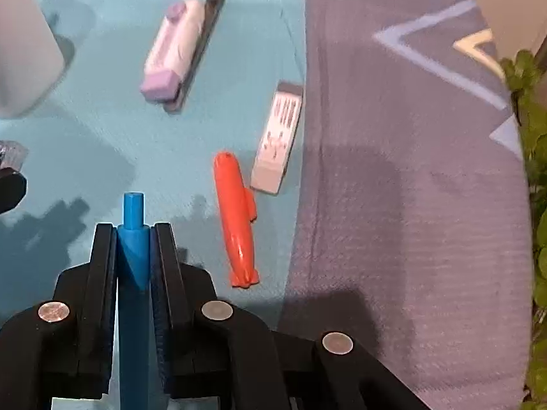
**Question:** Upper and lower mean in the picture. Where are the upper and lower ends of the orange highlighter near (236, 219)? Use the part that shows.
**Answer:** (225, 150) and (244, 287)

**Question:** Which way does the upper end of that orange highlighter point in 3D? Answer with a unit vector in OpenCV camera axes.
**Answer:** x=-0.19, y=-0.93, z=0.31

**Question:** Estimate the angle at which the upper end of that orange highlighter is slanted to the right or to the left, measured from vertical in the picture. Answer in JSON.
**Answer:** {"direction": "left", "degrees": 8}

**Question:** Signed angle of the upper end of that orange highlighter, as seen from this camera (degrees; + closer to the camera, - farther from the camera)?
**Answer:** -18

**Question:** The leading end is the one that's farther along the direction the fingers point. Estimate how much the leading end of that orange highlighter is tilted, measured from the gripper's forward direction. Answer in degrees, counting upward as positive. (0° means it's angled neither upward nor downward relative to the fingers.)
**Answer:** 44

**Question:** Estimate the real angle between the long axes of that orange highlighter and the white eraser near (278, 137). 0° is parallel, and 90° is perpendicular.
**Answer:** 26 degrees

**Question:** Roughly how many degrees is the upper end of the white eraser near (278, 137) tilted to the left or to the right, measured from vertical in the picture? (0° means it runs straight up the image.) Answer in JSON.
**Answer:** {"direction": "right", "degrees": 15}

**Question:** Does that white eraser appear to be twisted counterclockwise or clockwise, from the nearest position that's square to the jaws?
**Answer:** CW

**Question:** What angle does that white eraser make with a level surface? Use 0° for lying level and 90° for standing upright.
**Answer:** 2 degrees

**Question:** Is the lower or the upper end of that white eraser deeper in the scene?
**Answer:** The upper end

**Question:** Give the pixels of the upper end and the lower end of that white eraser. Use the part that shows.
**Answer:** (291, 82) and (262, 192)

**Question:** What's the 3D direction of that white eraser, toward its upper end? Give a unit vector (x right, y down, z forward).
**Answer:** x=0.26, y=-0.90, z=0.36

